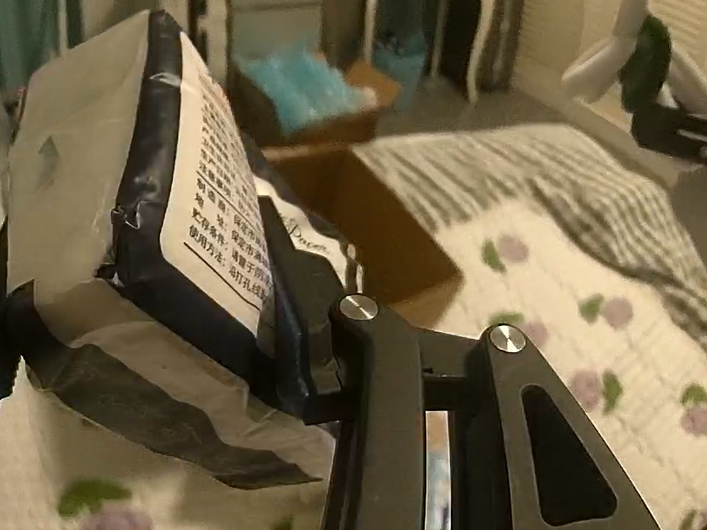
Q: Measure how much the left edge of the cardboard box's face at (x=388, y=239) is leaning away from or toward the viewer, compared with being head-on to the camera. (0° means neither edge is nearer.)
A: Away from the viewer by 52 deg.
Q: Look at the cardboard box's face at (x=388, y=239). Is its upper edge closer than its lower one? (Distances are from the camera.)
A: Yes.
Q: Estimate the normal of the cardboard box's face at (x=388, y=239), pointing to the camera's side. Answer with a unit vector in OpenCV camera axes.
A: [-0.82, 0.20, -0.54]
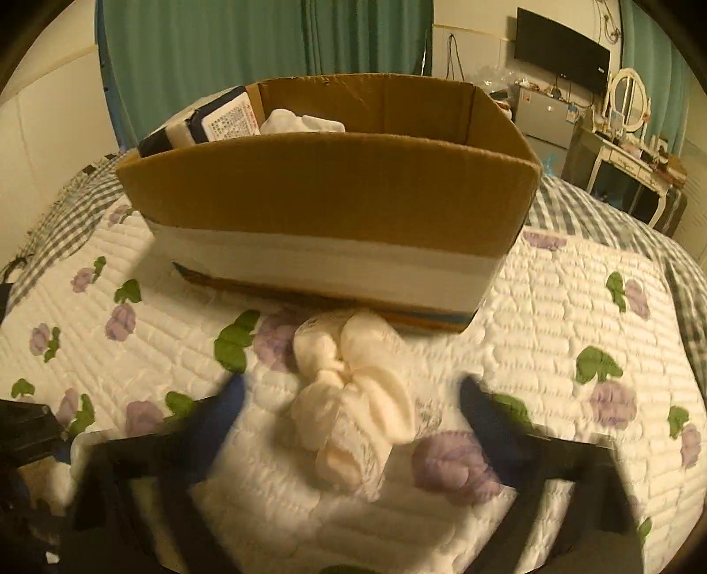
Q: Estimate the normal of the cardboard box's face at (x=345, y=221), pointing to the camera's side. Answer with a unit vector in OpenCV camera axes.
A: [-0.21, 0.75, -0.62]
